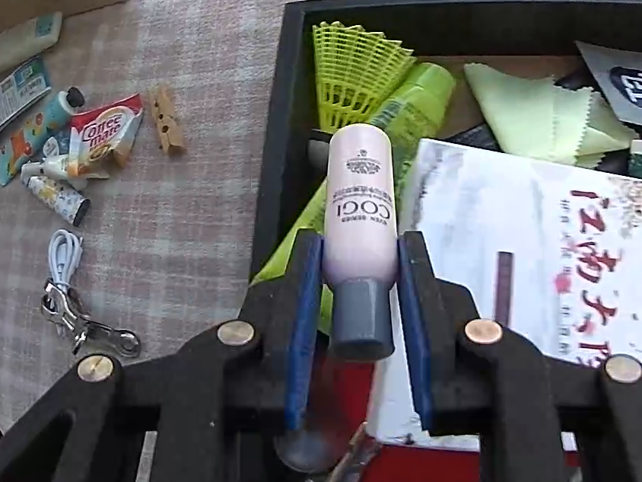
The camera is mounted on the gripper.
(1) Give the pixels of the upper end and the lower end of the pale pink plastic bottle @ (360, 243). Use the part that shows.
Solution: (363, 123) and (358, 362)
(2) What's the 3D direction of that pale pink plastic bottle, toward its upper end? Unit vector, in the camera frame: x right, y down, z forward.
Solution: x=0.06, y=-0.92, z=0.38
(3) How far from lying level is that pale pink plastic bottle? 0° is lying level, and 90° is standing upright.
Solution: 12°
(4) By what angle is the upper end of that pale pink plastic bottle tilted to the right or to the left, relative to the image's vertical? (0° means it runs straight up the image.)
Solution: right by 1°
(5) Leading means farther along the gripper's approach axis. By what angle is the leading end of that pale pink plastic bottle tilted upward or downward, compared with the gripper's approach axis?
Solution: up by 38°
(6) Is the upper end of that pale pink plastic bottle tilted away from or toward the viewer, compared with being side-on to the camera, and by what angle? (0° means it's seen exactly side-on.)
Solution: away by 24°
